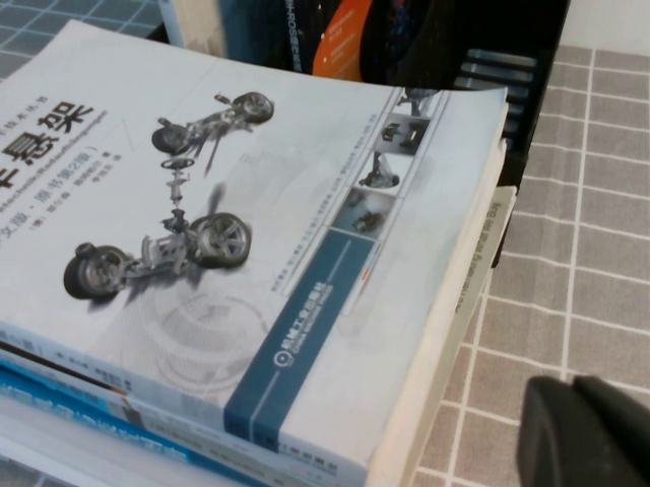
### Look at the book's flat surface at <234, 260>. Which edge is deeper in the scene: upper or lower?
Upper.

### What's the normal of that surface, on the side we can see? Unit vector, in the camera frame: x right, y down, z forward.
[-0.02, -0.65, -0.76]

